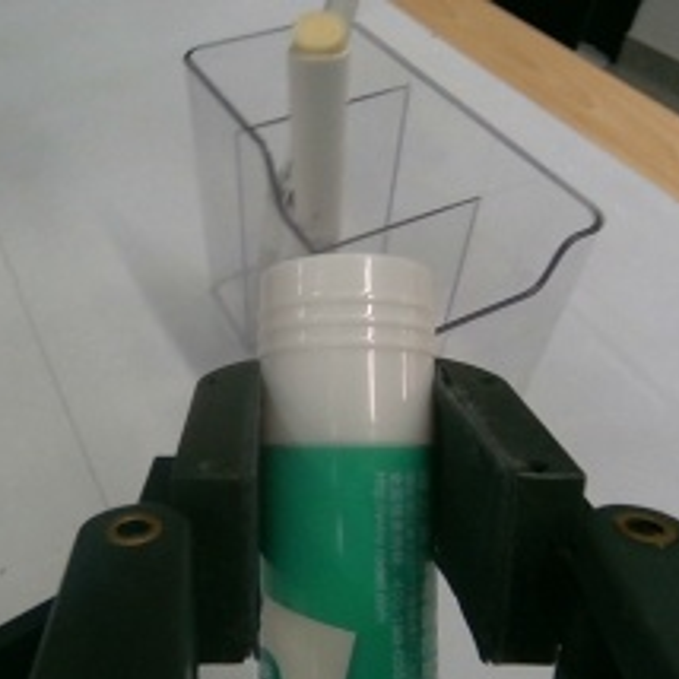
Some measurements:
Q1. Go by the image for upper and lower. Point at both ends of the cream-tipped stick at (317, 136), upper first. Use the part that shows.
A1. (318, 11) and (317, 249)

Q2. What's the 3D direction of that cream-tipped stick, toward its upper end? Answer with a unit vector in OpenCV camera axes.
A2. [0.03, -0.52, -0.85]

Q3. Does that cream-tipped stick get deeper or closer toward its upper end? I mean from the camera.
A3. closer

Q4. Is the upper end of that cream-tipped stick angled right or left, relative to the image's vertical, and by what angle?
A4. 0°

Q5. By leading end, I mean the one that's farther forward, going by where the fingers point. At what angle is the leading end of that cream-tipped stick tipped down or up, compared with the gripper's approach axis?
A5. down by 45°

